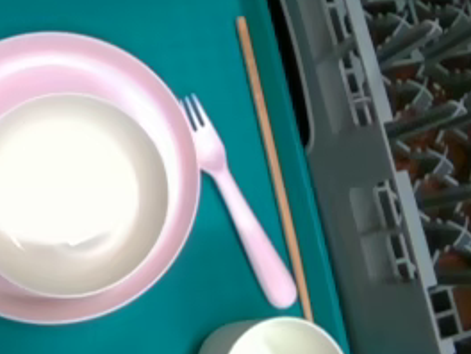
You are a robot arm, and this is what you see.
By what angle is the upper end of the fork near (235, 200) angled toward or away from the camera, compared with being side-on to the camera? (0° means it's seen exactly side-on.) 2° toward the camera
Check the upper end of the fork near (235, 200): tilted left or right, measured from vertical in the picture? left
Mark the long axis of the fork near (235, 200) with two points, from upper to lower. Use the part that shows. (184, 98) and (288, 306)
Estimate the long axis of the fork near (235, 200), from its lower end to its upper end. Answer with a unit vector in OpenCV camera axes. x=-0.44, y=-0.90, z=0.00
